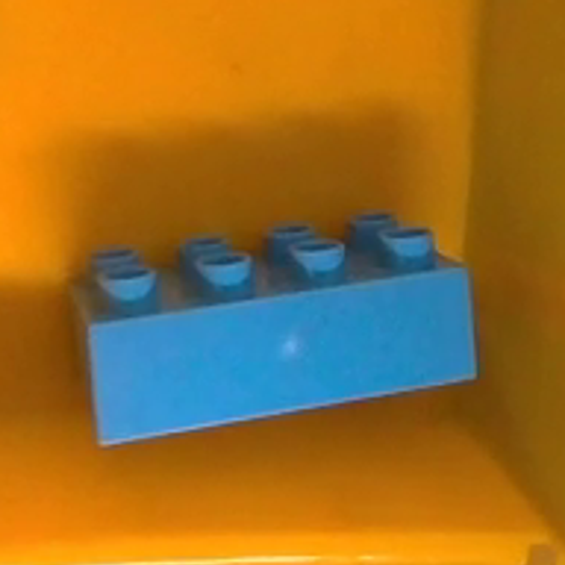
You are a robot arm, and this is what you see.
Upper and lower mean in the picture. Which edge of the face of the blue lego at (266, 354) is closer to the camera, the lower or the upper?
Upper
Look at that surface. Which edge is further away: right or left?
Right
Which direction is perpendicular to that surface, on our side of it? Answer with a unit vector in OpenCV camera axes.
[0.28, 0.22, -0.94]
